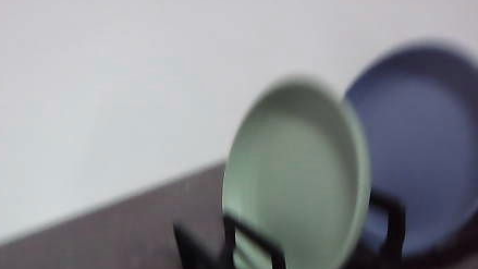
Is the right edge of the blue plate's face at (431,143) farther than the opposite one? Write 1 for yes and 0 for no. 0
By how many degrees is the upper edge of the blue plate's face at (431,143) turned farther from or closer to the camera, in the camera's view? 12° farther from the camera
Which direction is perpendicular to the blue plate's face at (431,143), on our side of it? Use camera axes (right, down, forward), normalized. x=-0.80, y=-0.17, z=-0.58
